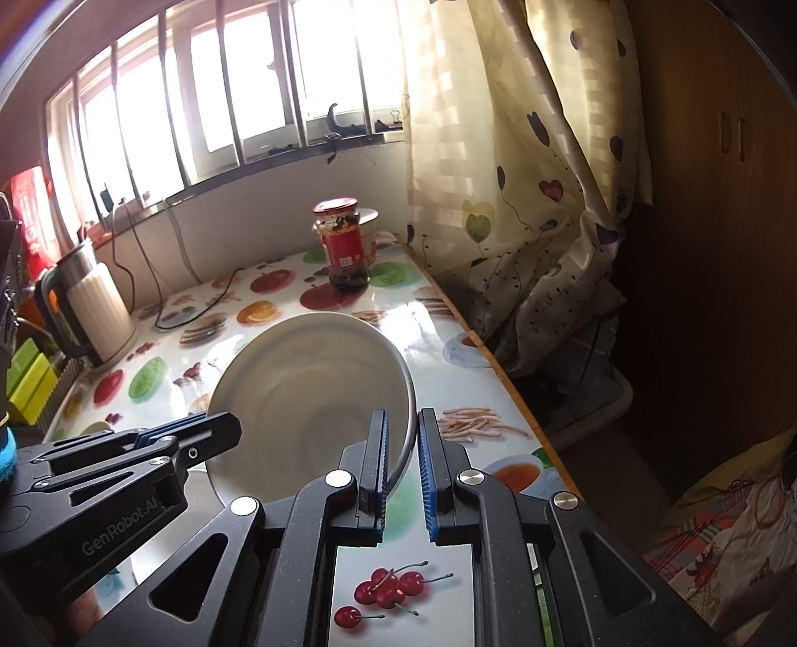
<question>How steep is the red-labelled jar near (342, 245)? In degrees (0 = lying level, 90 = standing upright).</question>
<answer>89 degrees</answer>
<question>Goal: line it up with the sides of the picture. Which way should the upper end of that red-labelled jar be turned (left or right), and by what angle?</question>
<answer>turn it 12 degrees right</answer>
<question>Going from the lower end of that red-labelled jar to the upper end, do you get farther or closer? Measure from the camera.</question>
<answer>closer</answer>
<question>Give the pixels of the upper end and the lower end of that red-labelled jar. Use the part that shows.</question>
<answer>(332, 199) and (352, 291)</answer>
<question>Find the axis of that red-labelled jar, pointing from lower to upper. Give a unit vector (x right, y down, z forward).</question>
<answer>[-0.12, -0.81, -0.58]</answer>
